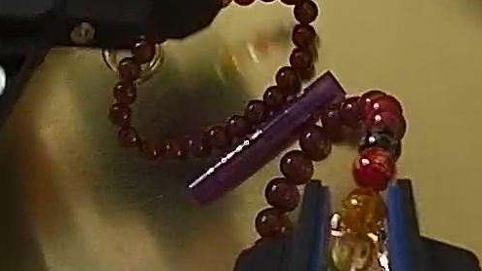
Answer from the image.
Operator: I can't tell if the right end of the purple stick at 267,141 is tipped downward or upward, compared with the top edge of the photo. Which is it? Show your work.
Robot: Ends: right 339,83; left 194,200
Result: Up.
